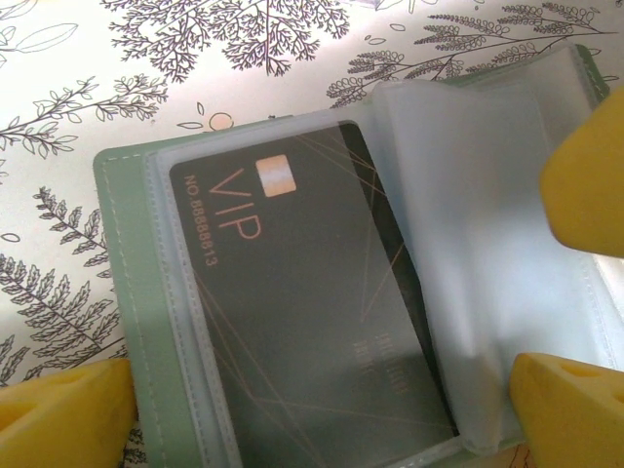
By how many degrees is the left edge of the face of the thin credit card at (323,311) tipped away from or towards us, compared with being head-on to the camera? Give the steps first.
Normal (right, down, forward): (0.05, -0.27, -0.96)
Result: 4° towards us.
